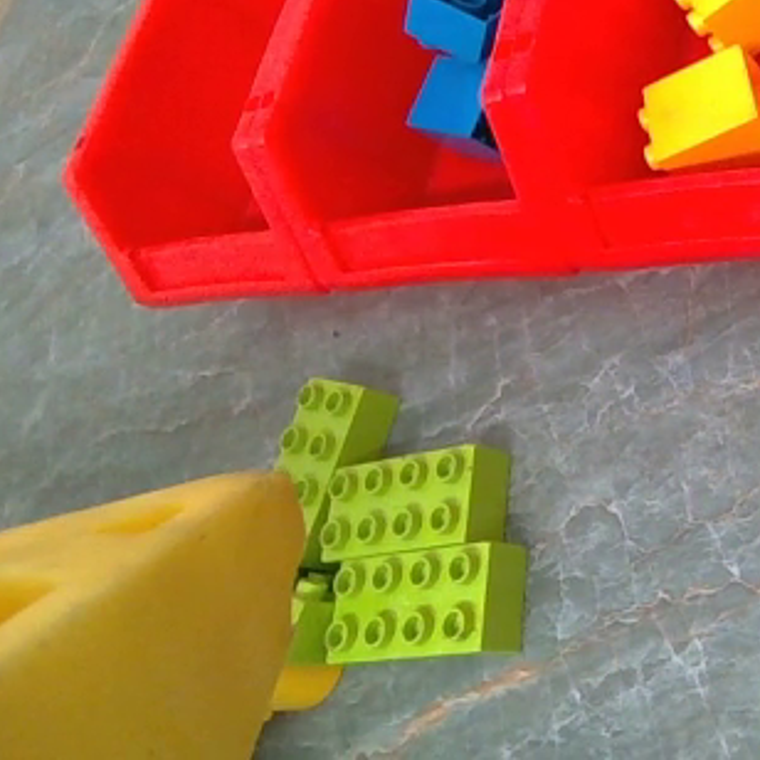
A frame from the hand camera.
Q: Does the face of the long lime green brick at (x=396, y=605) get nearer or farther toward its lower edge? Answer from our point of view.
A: nearer
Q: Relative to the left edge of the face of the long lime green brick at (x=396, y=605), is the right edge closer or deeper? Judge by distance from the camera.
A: closer
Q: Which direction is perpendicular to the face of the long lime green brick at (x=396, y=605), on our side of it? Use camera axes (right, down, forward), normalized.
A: [-0.70, -0.27, -0.66]
